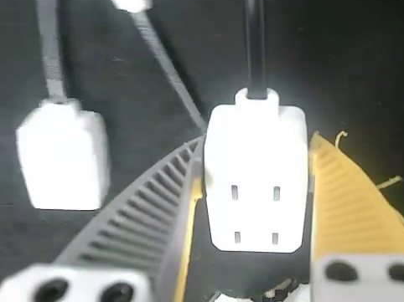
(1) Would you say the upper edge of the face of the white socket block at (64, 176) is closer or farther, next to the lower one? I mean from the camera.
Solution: Closer.
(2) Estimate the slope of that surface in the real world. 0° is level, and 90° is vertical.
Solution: 4 degrees.
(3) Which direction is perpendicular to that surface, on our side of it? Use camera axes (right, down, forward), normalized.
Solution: (-0.06, 0.60, -0.80)
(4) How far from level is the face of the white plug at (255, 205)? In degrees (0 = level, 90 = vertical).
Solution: 6 degrees.
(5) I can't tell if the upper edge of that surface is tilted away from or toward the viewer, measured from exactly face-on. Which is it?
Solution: Toward the viewer.
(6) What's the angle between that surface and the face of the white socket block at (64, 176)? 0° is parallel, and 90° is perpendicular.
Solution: 8 degrees.
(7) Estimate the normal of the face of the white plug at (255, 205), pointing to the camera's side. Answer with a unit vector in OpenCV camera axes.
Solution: (-0.19, 0.61, -0.77)
